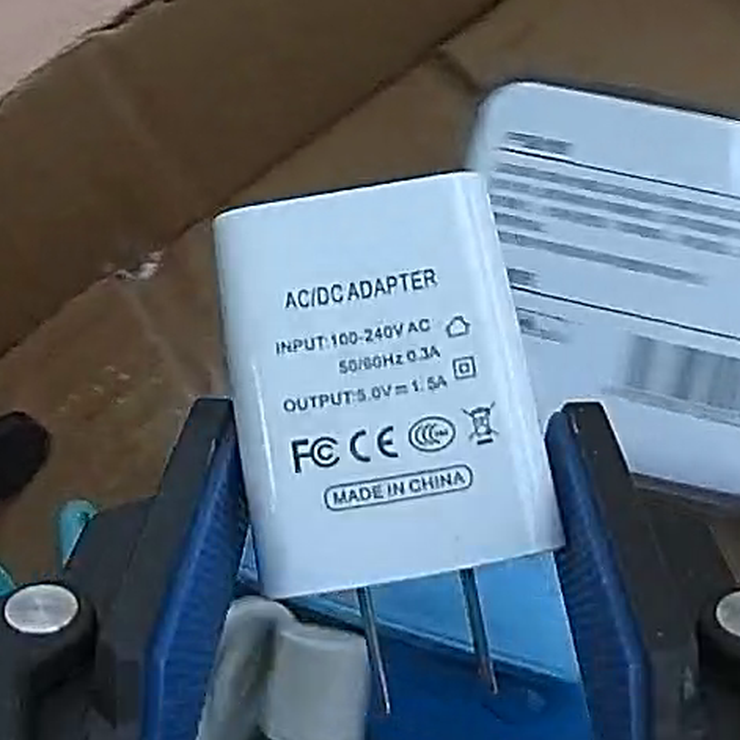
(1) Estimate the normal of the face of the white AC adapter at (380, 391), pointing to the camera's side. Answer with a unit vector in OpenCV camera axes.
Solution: [-0.02, -0.16, -0.99]
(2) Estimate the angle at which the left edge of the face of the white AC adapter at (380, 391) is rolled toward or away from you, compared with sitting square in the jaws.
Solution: 0°
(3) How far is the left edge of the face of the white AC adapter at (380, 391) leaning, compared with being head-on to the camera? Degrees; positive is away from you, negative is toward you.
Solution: 1
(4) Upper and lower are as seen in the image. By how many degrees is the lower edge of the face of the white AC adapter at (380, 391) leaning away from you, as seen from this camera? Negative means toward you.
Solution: -8
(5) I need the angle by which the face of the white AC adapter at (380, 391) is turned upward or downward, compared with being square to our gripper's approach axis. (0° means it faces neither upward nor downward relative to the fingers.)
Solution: upward by 35°
